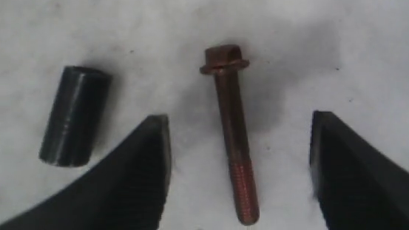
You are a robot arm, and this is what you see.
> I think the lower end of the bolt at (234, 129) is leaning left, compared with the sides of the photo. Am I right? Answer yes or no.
No
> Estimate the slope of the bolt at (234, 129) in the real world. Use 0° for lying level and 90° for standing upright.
5°
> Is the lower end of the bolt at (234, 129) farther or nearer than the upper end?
Farther
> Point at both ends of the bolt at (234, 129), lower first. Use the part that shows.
(250, 225) and (220, 45)
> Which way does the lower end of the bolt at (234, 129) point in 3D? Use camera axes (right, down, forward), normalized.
(0.17, 0.94, 0.29)
